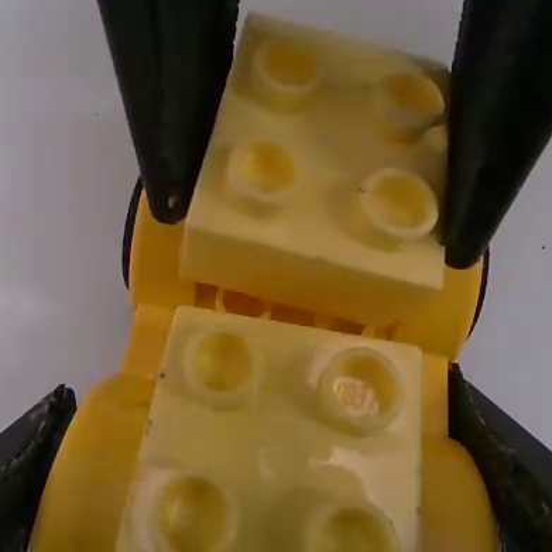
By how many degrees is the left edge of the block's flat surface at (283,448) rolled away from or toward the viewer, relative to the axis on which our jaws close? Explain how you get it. Normal (right, down, forward): (0.09, -0.40, -0.91)
Line between the fingertips: (1.00, -0.01, 0.06)
Result: Toward the viewer by 2 degrees.
